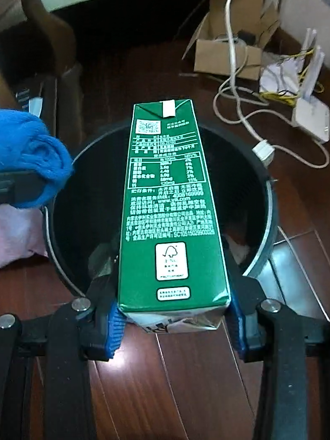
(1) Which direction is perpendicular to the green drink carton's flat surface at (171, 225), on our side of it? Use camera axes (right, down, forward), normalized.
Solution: x=-0.11, y=-0.57, z=-0.81
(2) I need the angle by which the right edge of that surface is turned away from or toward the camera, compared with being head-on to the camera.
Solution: Toward by 6 degrees
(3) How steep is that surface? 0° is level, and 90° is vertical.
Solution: 12 degrees
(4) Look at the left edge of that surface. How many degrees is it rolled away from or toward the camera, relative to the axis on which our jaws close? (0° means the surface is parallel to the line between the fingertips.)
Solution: Away by 5 degrees
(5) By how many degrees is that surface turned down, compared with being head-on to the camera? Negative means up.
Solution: -34
